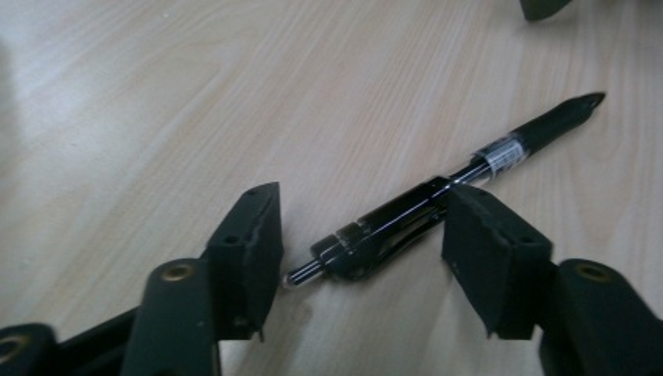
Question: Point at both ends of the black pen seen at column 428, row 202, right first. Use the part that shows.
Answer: column 601, row 91 and column 288, row 292

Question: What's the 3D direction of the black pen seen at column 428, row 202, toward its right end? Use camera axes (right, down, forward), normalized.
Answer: [0.83, -0.47, 0.30]

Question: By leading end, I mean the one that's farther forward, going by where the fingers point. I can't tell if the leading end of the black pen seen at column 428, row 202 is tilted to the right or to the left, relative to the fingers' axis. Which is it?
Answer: to the right

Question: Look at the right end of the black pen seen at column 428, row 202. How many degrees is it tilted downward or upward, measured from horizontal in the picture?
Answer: upward by 33°

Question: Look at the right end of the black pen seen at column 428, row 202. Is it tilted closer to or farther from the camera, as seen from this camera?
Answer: farther from the camera

